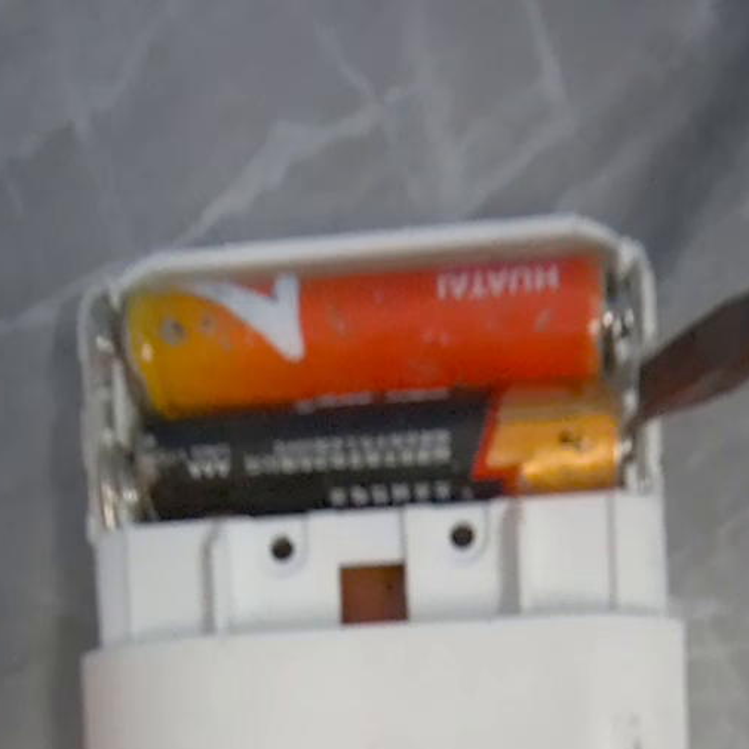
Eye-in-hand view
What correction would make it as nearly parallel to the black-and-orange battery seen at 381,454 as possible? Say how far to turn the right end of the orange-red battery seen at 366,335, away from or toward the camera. Turn it toward the camera by 1 deg.
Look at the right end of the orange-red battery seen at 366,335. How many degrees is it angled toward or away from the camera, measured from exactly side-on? Toward by 6 deg.
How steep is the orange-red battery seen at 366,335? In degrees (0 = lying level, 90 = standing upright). 1 deg.
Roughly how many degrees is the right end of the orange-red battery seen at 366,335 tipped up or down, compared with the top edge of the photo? Up by 6 deg.
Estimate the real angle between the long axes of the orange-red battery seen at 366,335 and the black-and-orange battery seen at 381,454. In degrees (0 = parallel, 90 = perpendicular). 1 deg.
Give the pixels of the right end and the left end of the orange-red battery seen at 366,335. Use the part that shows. 605,311 and 126,359
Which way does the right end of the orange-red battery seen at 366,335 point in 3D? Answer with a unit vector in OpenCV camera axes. [0.99, -0.09, -0.09]
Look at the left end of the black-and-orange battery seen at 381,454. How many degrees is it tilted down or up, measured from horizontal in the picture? Down by 5 deg.
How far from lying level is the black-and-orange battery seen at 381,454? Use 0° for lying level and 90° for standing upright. 1 deg.
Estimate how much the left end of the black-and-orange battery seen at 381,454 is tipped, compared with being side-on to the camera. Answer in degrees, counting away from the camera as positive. 6
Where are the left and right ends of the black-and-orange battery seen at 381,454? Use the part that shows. 138,475 and 622,434
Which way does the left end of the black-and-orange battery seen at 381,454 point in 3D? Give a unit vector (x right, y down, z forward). [-0.99, 0.09, 0.11]
